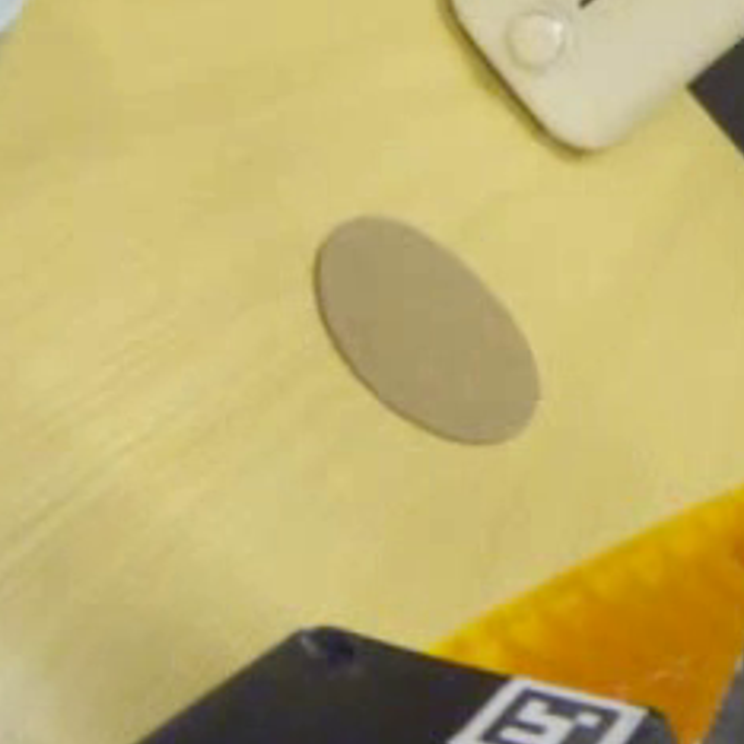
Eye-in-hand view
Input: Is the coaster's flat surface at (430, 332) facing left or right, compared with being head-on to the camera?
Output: right
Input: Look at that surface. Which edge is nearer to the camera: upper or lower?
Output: lower
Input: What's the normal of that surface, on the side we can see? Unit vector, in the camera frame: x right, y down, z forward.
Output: [0.56, -0.48, -0.67]
